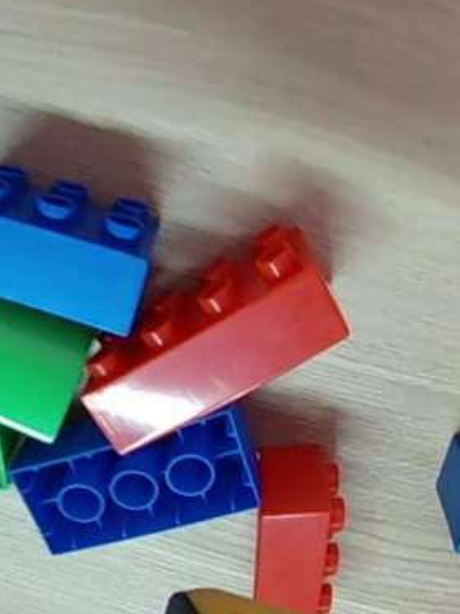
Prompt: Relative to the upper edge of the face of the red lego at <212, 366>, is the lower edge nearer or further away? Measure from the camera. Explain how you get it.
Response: Normal (right, down, forward): [0.02, 0.37, -0.93]
Result: Further away.

